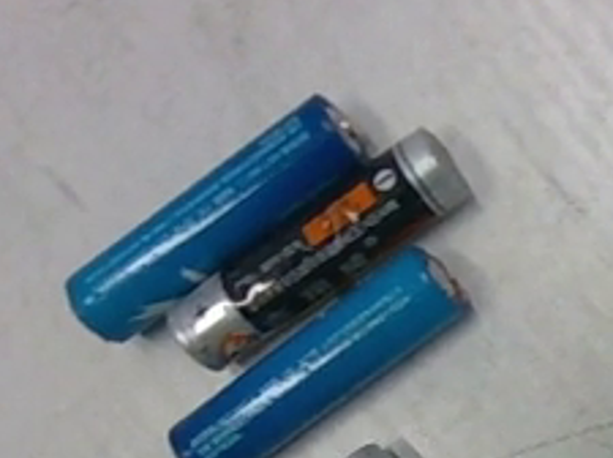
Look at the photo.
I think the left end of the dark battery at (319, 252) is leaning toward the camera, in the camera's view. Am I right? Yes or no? No
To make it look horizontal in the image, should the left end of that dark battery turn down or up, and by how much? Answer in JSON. {"turn": "up", "degrees": 35}
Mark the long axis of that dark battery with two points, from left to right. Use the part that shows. (183, 348) and (452, 158)
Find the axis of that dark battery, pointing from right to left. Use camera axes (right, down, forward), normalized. x=-0.77, y=0.57, z=0.27
